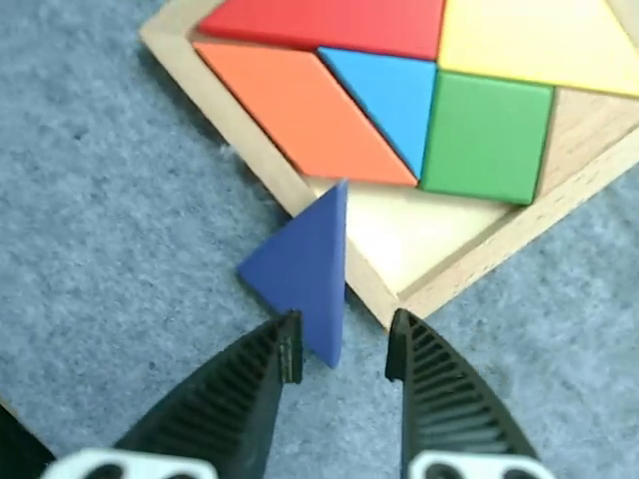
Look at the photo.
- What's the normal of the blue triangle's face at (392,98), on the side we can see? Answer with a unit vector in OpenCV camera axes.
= [0.00, 0.21, -0.98]
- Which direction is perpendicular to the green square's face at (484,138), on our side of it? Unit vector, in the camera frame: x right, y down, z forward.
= [0.01, 0.20, -0.98]
